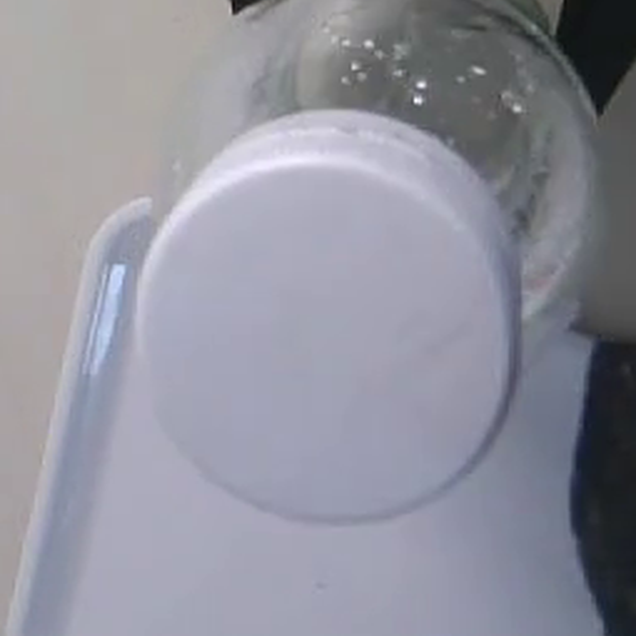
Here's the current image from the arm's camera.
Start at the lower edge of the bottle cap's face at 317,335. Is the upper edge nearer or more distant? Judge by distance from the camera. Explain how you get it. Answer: Normal (right, down, forward): x=-0.23, y=0.24, z=-0.94
Result: nearer
